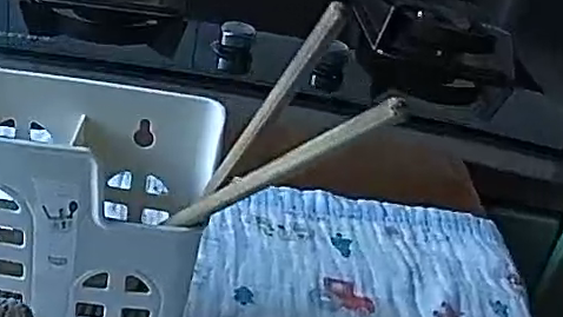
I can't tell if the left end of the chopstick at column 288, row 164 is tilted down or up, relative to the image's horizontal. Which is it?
down

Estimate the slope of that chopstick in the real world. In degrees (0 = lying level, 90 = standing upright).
48°

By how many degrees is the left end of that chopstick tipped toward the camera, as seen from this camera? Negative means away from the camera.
-43

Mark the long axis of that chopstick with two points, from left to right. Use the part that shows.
column 168, row 225 and column 406, row 101

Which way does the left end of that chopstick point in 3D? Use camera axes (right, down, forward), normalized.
x=-0.67, y=0.35, z=0.66

